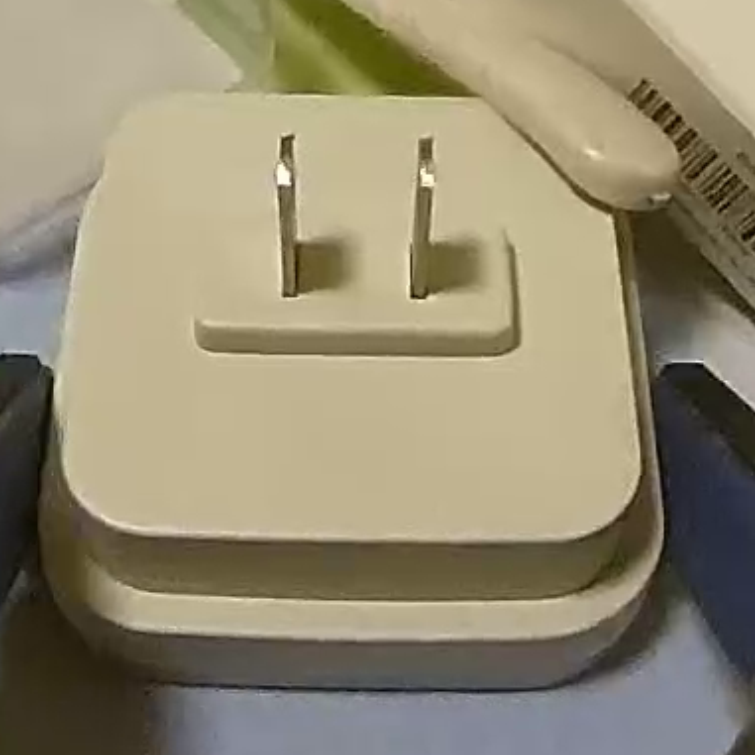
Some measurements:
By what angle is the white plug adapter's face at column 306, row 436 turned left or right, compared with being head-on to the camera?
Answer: 0 degrees
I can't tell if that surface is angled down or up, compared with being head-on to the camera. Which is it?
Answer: Up
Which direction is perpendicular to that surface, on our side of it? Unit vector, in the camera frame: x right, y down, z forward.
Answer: x=0.04, y=-0.46, z=-0.89
